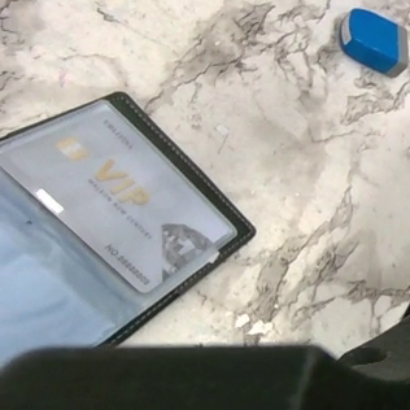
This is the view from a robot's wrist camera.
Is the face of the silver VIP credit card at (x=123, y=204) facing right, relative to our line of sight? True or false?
true

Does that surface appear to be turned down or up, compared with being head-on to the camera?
up

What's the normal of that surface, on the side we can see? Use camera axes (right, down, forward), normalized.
x=0.34, y=-0.38, z=-0.86

